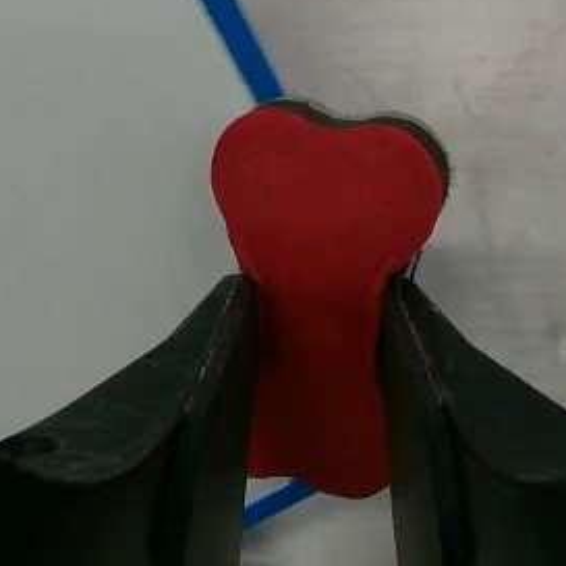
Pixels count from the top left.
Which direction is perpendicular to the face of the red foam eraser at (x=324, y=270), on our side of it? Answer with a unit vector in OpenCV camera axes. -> [-0.14, 0.32, -0.94]
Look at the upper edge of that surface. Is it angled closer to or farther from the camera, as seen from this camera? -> closer
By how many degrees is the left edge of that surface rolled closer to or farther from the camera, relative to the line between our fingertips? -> 6 degrees farther
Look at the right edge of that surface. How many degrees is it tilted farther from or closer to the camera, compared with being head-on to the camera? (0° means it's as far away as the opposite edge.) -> 6 degrees closer
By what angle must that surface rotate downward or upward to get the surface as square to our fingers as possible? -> turn it 38 degrees down
